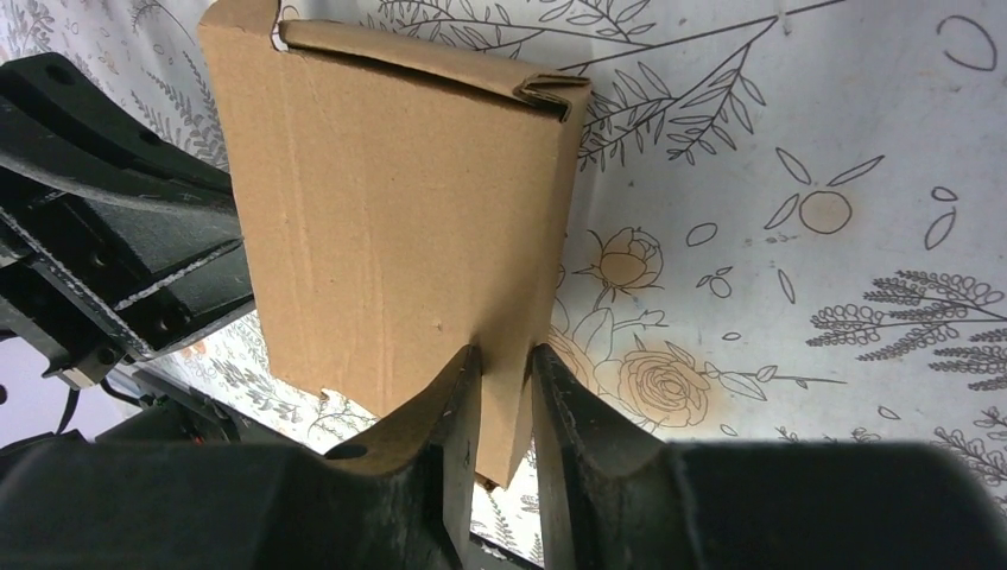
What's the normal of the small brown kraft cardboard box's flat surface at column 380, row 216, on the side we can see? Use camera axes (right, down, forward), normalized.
(-0.44, 0.45, -0.78)
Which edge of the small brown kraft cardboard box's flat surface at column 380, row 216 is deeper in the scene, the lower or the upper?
lower
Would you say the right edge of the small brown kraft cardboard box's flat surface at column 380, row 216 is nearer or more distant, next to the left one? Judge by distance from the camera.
nearer
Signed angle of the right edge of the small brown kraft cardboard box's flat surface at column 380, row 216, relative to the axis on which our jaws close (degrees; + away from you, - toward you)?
-25
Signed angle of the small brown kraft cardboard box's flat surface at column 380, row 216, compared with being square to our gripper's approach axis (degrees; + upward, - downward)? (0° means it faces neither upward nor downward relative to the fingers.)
20
